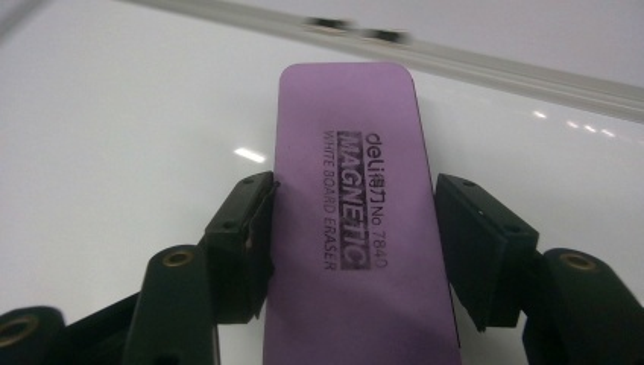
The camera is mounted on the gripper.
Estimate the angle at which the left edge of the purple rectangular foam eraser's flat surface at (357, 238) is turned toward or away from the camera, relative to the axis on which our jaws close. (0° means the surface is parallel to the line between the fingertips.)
3 deg away
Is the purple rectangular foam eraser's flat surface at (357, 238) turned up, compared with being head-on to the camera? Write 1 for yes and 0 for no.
1
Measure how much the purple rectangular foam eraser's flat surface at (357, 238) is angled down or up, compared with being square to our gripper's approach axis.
43 deg up
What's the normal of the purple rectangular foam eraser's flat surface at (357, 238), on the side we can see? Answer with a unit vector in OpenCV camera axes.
x=-0.04, y=-0.43, z=-0.90
